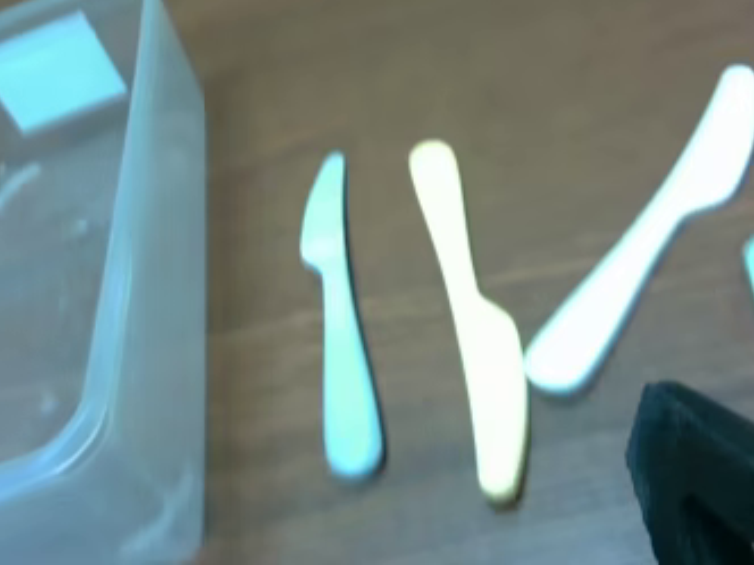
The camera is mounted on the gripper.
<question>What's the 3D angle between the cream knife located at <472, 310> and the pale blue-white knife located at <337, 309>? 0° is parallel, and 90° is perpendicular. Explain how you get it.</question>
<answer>Ends: upper <423, 142>; lower <526, 499>
Axis, lower to upper (right, down, forward): (-0.12, -0.75, 0.64)
Other ends: upper <315, 155>; lower <360, 478>
Other axis, lower to upper: (-0.14, -0.76, 0.64)
Result: 1°</answer>
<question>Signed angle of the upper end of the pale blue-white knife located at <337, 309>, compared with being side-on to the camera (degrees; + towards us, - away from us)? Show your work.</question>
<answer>Ends: upper <315, 155>; lower <360, 478>
Axis, lower to upper (right, down, forward): (-0.14, -0.76, 0.64)
Result: -40</answer>
